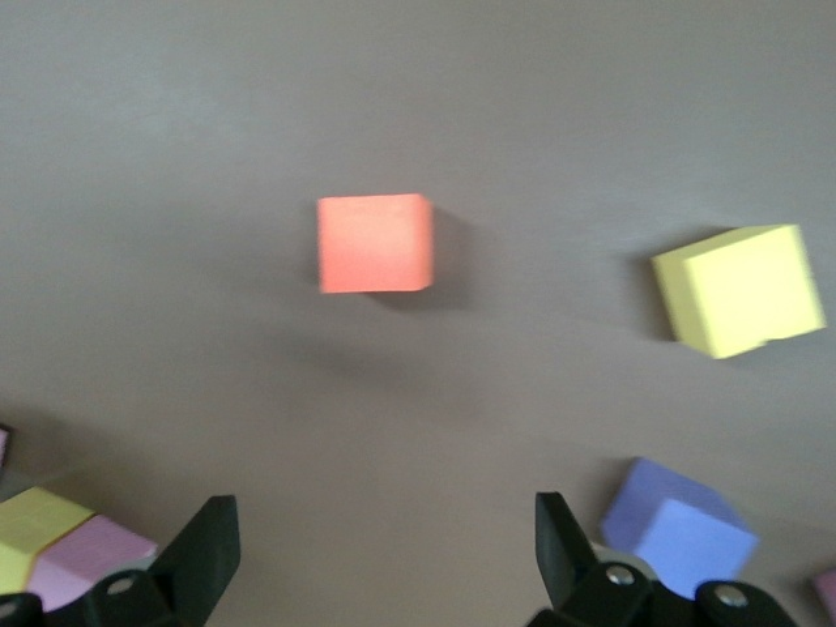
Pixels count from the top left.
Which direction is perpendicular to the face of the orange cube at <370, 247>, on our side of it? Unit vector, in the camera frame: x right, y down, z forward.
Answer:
x=-0.14, y=0.11, z=-0.99
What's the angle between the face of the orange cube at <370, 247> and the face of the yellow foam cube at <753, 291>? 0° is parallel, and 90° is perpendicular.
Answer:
2°
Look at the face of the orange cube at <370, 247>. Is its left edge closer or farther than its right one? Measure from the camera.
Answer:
Farther
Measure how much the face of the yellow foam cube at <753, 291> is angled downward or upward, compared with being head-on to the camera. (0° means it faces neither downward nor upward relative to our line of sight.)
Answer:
Downward by 7°
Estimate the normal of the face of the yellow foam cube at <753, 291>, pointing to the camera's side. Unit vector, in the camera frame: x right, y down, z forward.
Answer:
x=-0.14, y=0.14, z=-0.98
